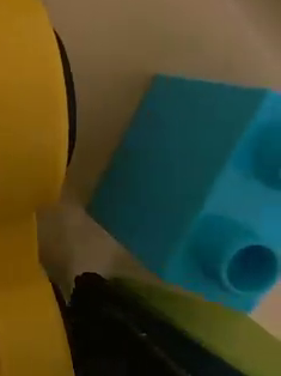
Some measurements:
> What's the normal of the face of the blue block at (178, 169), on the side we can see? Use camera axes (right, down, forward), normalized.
x=-0.71, y=-0.33, z=-0.62
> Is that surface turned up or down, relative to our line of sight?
Up.
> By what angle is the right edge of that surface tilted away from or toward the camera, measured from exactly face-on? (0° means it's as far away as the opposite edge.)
Toward the camera by 46 degrees.
